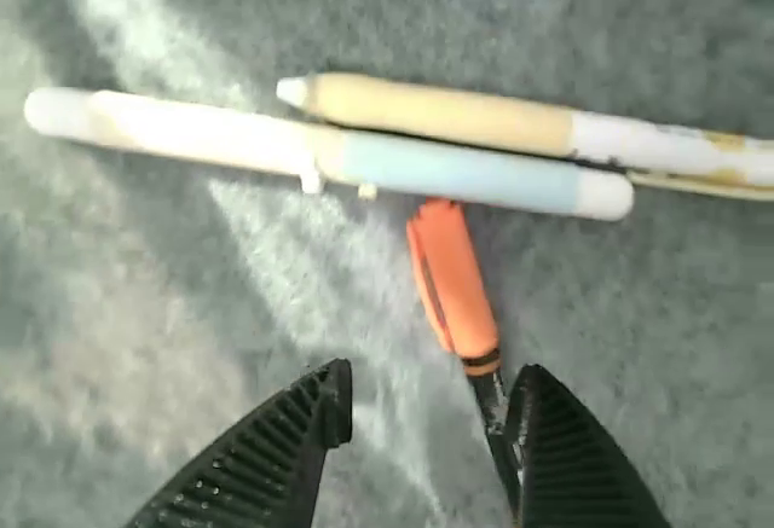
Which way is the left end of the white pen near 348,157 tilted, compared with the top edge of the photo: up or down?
up
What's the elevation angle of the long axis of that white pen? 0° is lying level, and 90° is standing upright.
1°
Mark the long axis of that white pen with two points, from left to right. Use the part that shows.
24,109 and 633,200
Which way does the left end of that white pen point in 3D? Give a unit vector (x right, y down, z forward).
[-0.99, -0.14, -0.02]
